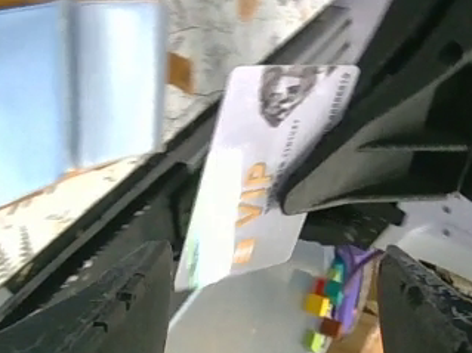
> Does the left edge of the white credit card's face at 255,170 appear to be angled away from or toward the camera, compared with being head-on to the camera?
Toward the camera.
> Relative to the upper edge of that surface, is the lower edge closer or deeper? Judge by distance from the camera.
Deeper.
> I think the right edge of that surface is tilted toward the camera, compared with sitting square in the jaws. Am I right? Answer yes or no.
No.
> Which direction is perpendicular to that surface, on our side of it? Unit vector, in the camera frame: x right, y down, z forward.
(0.59, 0.51, -0.62)
